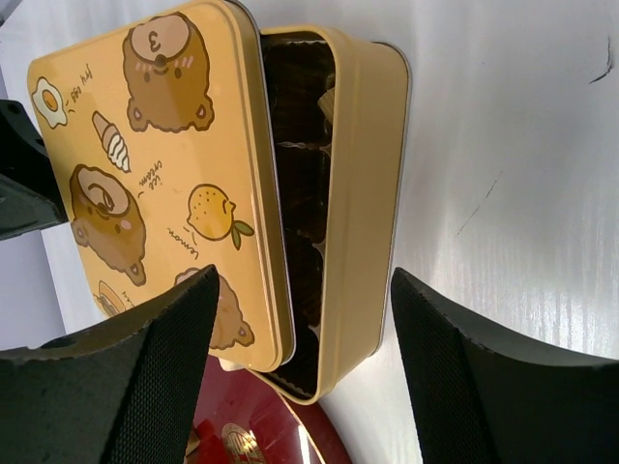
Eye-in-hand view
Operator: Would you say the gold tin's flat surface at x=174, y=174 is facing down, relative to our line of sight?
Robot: Yes.
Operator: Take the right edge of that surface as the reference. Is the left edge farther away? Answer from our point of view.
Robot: Yes.
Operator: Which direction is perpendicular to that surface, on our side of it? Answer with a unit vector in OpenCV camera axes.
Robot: [-0.58, 0.30, -0.76]
